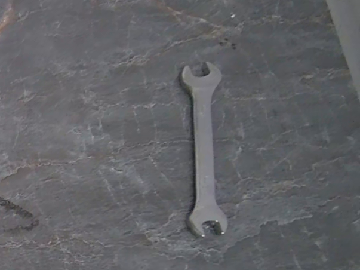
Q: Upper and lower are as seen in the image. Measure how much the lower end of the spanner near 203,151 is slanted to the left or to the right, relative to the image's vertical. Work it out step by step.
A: Ends: lower 206,236; upper 201,61
Result: right by 2 degrees
